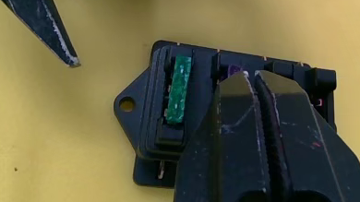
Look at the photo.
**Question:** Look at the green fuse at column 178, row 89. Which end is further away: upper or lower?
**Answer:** Upper.

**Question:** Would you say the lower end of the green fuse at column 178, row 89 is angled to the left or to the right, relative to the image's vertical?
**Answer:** Left.

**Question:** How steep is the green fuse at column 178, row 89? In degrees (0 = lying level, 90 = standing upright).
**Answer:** 2°.

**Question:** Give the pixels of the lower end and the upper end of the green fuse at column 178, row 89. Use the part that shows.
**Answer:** column 172, row 124 and column 184, row 56

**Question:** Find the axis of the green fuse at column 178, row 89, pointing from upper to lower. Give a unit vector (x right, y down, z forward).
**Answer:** x=-0.15, y=0.96, z=-0.24

